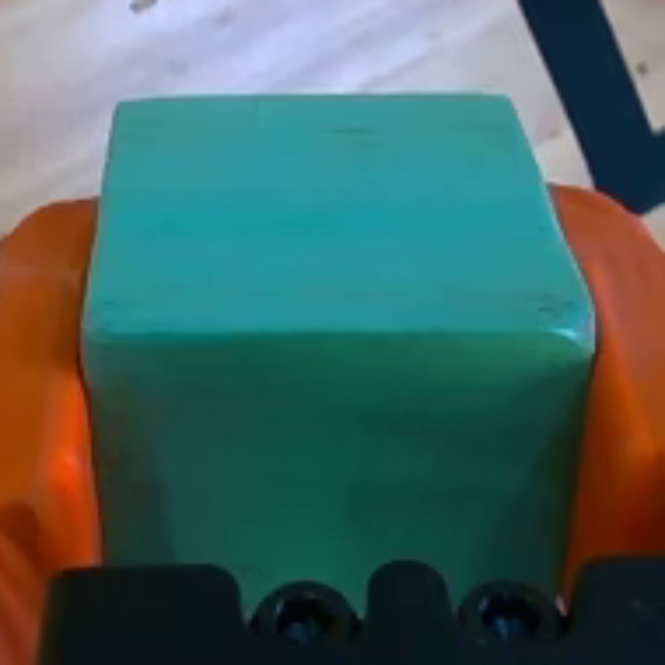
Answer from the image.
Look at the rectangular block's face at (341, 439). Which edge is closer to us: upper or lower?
Upper
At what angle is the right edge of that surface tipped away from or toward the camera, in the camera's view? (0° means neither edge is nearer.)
Away by 4°
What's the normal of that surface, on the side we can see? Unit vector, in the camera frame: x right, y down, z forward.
(0.05, 0.56, -0.83)
